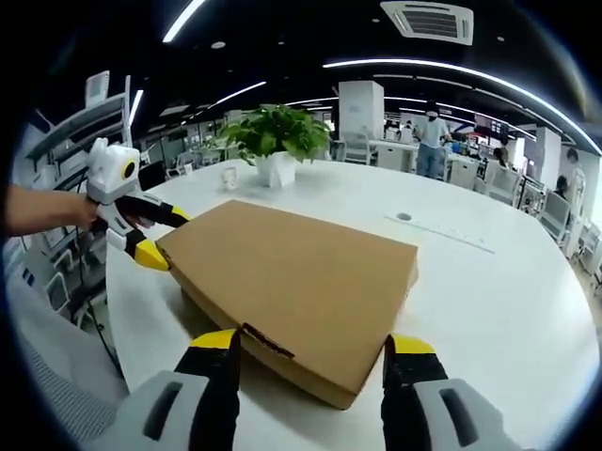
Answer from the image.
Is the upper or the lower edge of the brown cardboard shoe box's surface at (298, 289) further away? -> The upper edge.
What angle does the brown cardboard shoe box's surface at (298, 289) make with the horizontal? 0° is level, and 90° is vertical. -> 2 degrees.
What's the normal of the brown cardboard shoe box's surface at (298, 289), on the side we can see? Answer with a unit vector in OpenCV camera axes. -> (-0.09, -0.87, -0.49)
